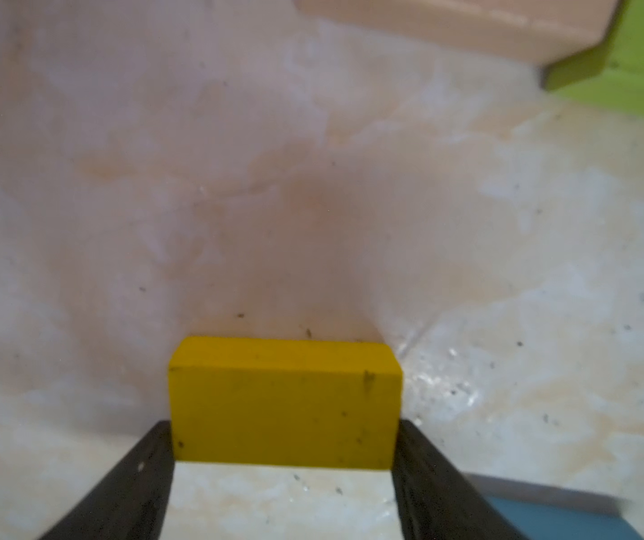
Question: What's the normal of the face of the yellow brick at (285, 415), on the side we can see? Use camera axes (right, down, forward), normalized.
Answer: (0.10, 0.22, -0.97)

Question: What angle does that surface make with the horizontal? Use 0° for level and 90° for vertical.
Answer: 3 degrees.

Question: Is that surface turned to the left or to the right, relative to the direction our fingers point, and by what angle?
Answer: 2 degrees to the left.

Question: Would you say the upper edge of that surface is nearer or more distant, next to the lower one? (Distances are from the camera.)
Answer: Nearer.

